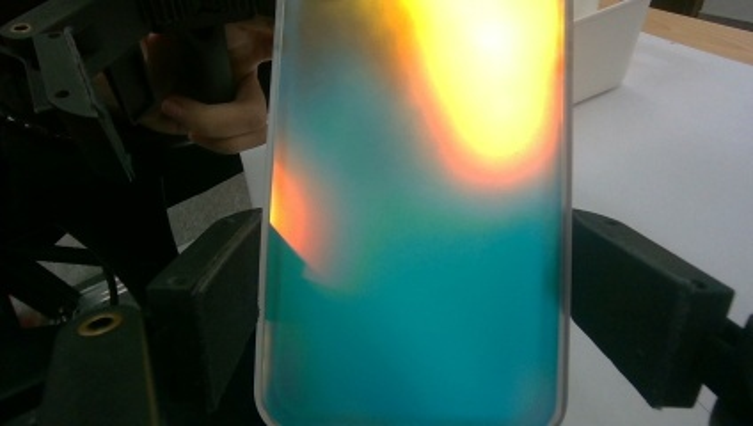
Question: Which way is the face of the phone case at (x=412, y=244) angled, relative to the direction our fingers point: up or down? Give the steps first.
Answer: Normal (right, down, forward): (0.01, -0.05, -1.00)
Fingers: (-0.01, -0.31, 0.95)
Result: Up

